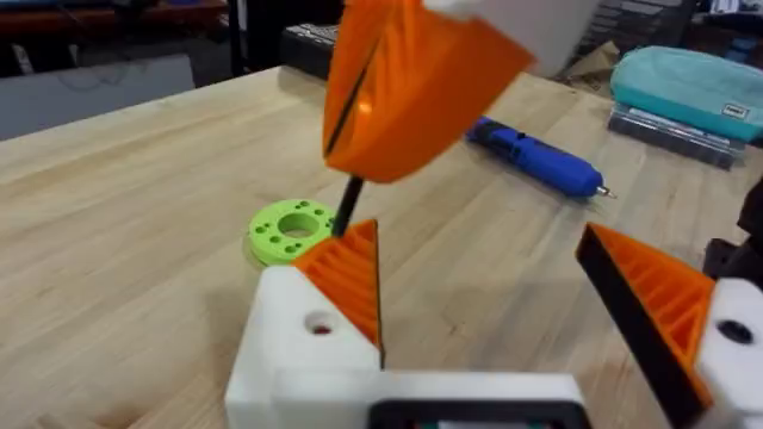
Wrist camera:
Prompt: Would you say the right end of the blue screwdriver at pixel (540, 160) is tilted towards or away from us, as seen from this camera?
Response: Towards.

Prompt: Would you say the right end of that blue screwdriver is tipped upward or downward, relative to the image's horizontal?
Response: Down.

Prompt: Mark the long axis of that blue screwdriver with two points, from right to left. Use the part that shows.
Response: (615, 197) and (471, 125)

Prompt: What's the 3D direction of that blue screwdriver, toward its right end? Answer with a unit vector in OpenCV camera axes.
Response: [0.67, 0.50, -0.54]

